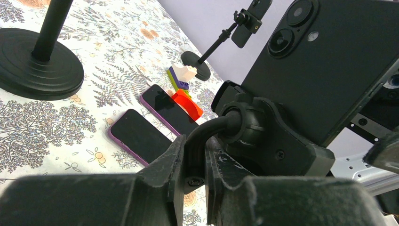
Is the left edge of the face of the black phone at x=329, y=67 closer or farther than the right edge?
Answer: Farther.
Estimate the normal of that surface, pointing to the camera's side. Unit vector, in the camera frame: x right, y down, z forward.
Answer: [-0.81, -0.12, -0.57]
